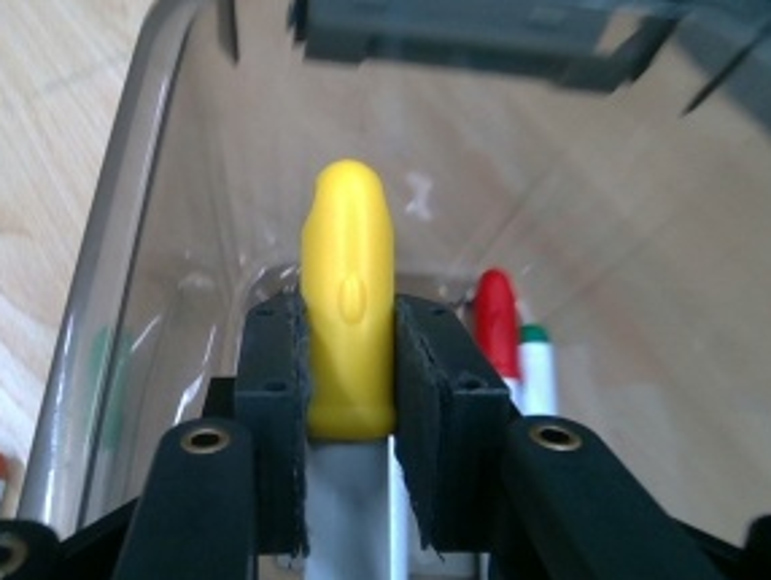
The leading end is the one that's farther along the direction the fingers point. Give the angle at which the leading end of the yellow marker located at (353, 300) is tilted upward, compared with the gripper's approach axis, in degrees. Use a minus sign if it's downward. 55
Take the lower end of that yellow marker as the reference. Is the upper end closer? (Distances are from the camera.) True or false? false
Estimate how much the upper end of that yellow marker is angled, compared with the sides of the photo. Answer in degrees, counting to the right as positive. 1
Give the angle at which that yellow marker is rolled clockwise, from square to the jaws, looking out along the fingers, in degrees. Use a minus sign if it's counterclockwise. 3
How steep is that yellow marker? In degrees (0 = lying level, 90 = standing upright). 5°
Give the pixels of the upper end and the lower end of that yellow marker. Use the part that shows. (356, 160) and (349, 439)
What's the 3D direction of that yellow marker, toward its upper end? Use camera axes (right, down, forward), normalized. [0.00, -0.95, 0.32]
